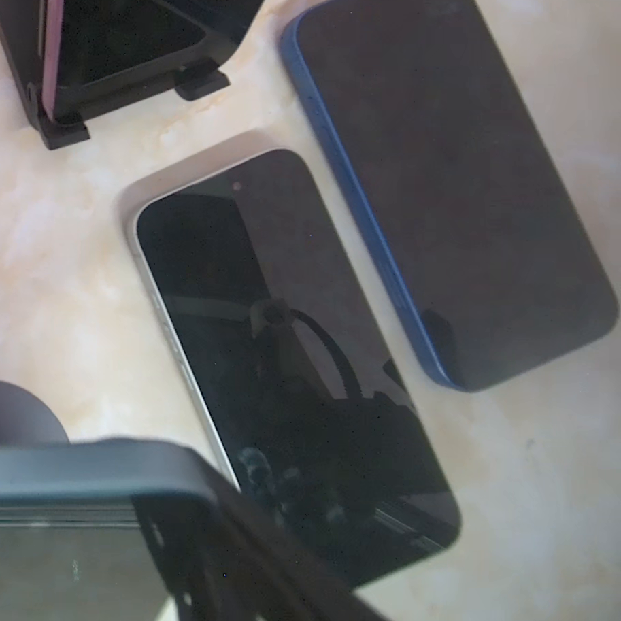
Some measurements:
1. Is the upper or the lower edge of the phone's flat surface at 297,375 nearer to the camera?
upper
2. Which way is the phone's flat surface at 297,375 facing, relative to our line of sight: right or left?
right
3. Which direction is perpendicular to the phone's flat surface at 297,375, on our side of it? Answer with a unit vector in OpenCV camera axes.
(0.60, 0.08, -0.80)
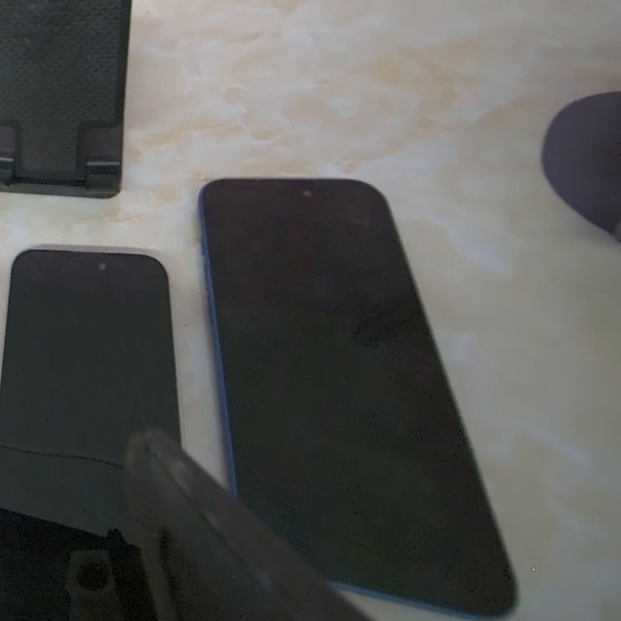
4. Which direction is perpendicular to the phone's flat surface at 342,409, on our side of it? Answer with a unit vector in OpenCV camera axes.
(0.30, -0.40, -0.87)
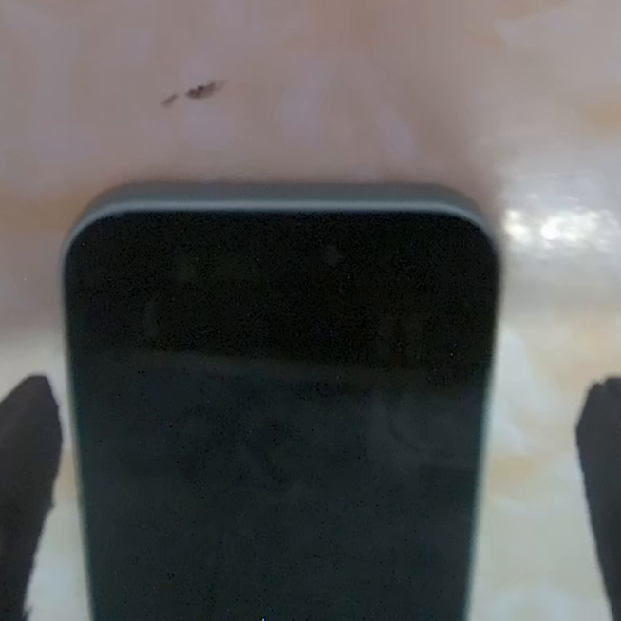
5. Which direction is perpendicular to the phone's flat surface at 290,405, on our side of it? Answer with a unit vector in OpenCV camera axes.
(0.04, 0.59, -0.80)
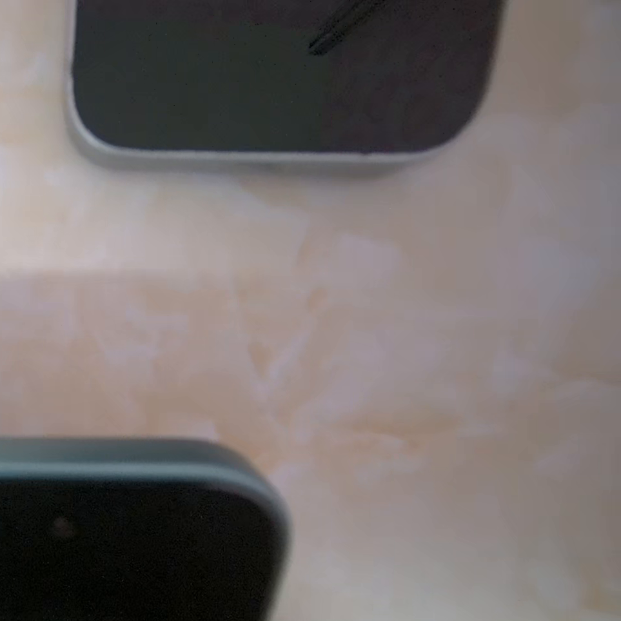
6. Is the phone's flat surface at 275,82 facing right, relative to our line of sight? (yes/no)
yes
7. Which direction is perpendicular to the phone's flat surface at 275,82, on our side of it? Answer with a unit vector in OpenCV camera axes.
(0.52, 0.05, -0.86)
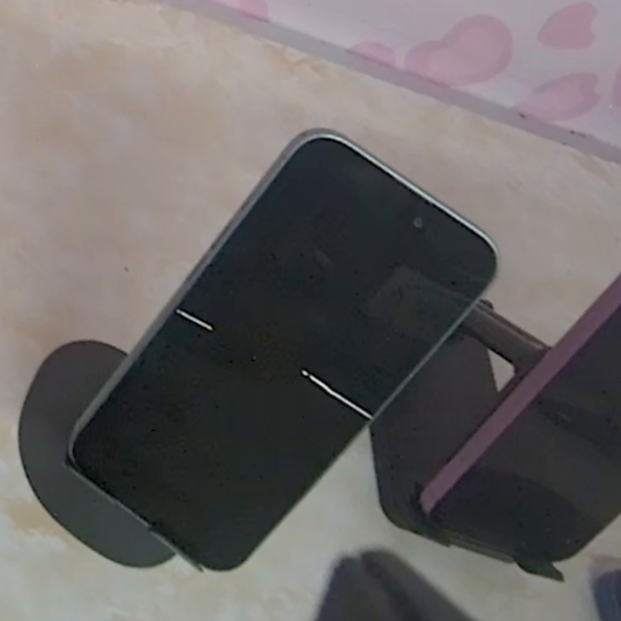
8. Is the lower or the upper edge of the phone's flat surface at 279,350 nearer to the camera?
upper
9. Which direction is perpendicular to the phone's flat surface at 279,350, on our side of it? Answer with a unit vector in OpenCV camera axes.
(0.12, 0.40, -0.91)
